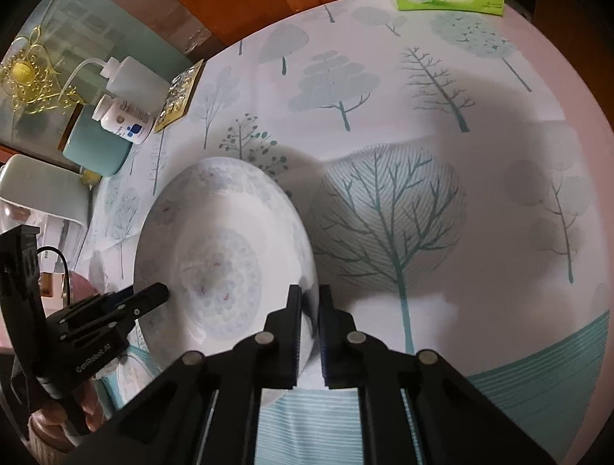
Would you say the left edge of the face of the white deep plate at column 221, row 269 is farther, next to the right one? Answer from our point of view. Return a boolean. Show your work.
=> Normal (right, down, forward): (-0.38, -0.13, -0.91)
Result: true
